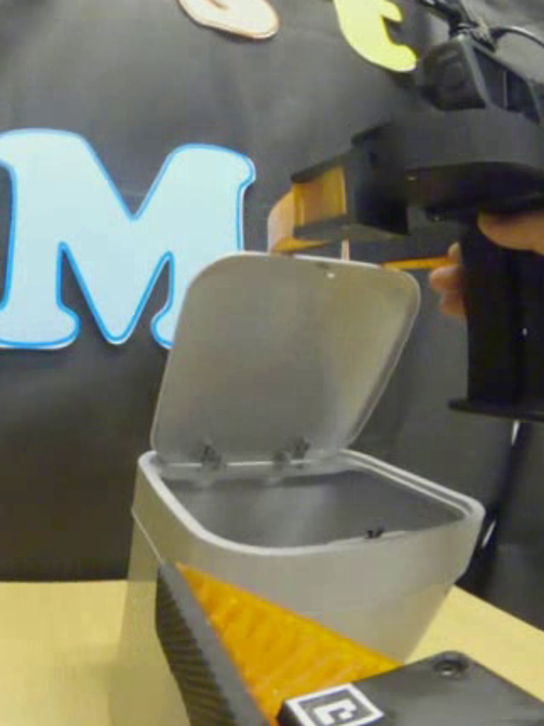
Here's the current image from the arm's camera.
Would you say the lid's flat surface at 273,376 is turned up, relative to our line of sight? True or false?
false

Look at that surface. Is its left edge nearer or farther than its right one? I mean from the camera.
nearer

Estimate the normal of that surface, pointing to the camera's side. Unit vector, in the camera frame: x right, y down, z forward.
(0.47, 0.44, -0.76)

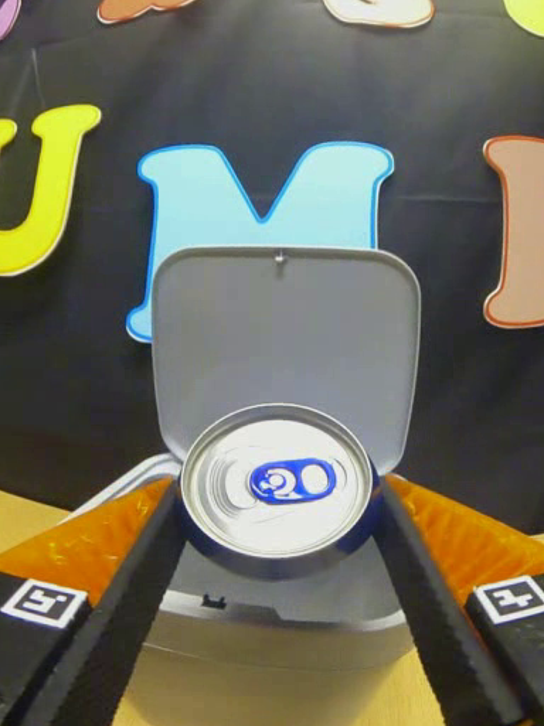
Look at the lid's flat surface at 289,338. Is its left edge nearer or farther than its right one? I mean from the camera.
farther

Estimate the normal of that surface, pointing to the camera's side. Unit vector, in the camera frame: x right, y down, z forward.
(-0.19, 0.32, -0.93)

